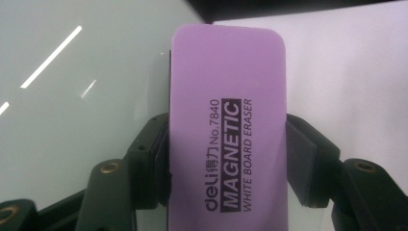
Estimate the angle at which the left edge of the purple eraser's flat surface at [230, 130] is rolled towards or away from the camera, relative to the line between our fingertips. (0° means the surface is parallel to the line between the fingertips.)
Towards the camera by 3 deg

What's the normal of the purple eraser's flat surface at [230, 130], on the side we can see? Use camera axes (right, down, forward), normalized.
[0.06, -0.08, -0.99]

